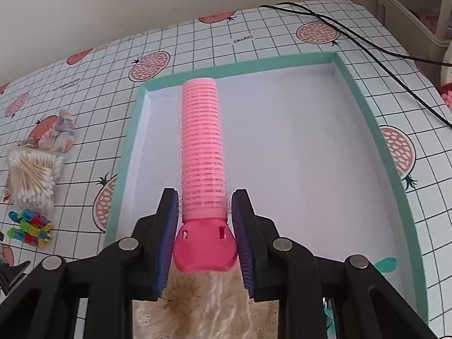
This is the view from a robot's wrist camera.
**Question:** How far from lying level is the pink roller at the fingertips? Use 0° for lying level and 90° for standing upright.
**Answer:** 9 degrees.

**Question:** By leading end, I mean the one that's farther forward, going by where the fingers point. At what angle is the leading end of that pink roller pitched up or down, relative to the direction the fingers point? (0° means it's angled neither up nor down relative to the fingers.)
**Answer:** 44 degrees up.

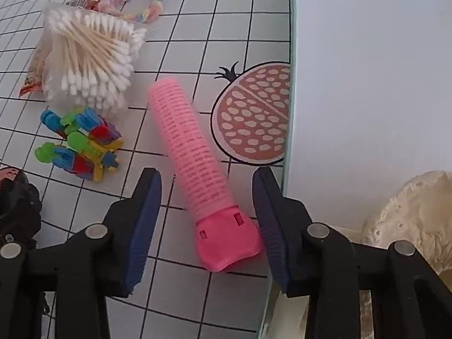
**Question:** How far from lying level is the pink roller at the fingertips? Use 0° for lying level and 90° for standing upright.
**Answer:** 3 degrees.

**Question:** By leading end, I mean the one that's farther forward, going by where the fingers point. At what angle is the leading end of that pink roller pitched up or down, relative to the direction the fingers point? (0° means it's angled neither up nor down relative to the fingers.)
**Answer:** 35 degrees up.

